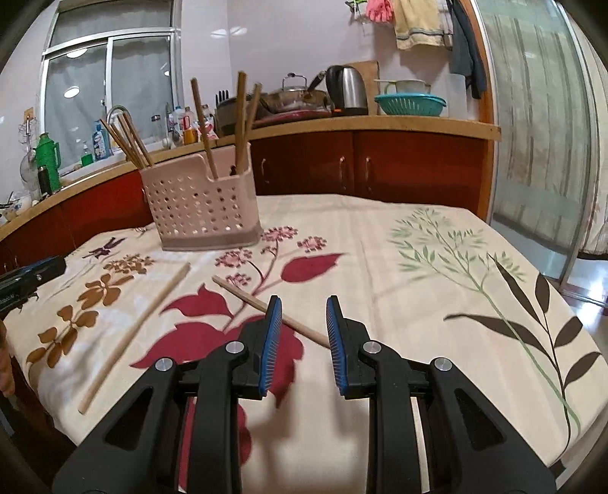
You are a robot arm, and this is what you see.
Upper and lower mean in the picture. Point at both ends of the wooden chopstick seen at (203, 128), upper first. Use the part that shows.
(193, 77) and (215, 179)
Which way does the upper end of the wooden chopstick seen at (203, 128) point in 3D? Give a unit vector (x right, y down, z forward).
[0.02, -0.60, -0.80]
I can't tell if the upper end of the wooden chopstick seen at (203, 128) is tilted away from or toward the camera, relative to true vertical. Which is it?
Toward the camera
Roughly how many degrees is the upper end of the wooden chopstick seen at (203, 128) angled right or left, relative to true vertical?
Left by 4°
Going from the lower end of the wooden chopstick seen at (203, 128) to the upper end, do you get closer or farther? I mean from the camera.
Closer
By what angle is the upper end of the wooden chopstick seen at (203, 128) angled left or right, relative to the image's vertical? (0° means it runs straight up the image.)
Left by 12°
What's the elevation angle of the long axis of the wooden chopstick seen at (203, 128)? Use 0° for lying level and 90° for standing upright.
64°
